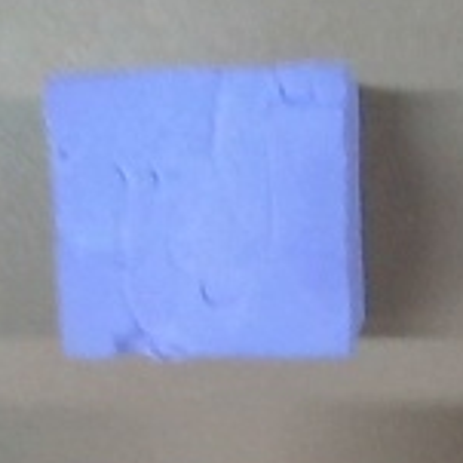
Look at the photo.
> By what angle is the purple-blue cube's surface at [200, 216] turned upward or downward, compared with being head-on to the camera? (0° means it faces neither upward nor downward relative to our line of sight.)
4° down
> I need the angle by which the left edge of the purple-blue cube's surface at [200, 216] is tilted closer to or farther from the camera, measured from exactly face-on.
10° farther
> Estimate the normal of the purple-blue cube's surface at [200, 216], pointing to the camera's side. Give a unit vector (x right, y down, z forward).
[-0.14, 0.09, -0.99]
